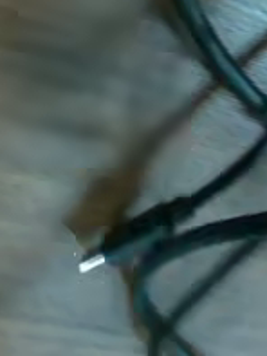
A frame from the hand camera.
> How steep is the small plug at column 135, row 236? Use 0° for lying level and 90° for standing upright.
0 degrees.
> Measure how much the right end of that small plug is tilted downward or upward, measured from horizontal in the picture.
Up by 30 degrees.
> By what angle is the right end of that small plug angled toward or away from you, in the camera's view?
Toward by 2 degrees.
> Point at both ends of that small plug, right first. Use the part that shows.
column 190, row 203 and column 79, row 269
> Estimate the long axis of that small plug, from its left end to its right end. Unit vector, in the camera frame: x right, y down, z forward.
(0.87, -0.50, 0.00)
